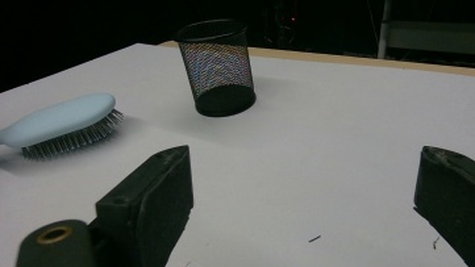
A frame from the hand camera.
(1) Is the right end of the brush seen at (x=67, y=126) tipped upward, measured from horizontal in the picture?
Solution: yes
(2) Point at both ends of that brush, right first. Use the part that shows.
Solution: (x=118, y=106) and (x=6, y=150)
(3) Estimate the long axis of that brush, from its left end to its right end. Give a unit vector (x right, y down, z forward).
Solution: (0.90, -0.41, 0.13)
